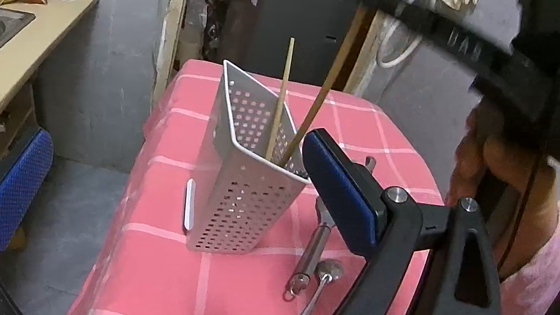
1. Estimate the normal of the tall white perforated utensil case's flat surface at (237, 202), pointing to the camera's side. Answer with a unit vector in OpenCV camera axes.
[0.20, 0.73, -0.65]
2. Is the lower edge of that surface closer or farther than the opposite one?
Farther
